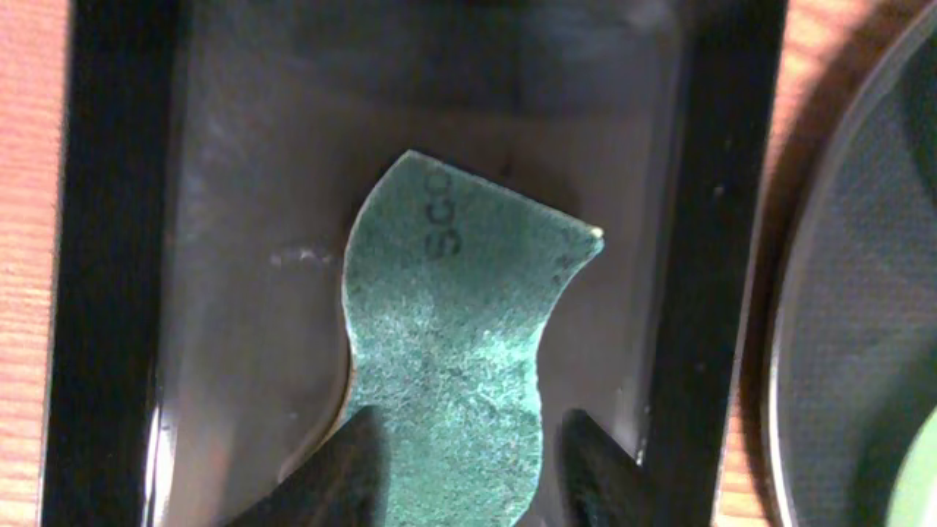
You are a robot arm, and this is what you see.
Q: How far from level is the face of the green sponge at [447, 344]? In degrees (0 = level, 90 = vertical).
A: 7°
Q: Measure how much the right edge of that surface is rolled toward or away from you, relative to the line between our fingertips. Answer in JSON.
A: {"direction": "away", "degrees": 2}
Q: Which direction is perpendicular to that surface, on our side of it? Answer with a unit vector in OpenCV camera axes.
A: [0.03, 0.05, -1.00]
